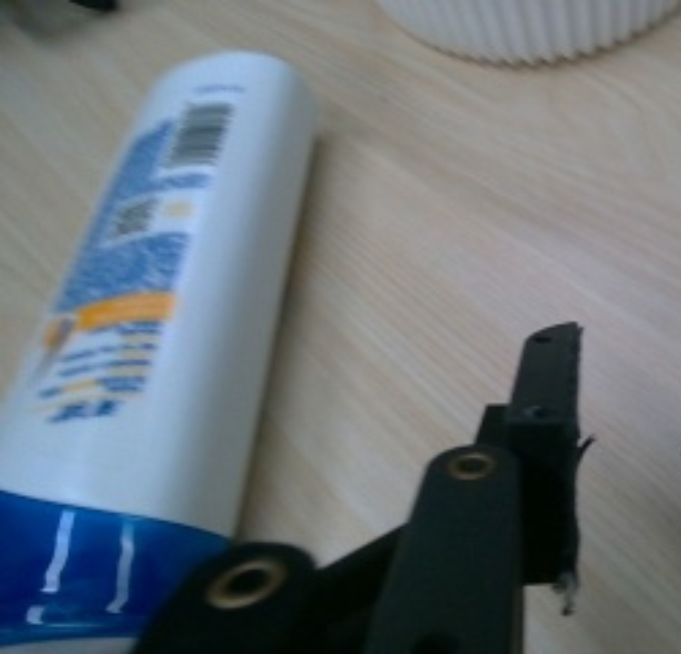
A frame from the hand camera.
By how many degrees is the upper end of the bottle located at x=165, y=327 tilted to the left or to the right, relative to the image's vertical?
Right by 16 degrees.
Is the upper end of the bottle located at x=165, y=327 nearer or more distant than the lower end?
More distant.
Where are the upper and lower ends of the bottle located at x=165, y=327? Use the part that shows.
x=246, y=46 and x=70, y=651
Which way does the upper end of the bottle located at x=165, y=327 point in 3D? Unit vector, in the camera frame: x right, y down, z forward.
(0.09, -0.86, 0.50)
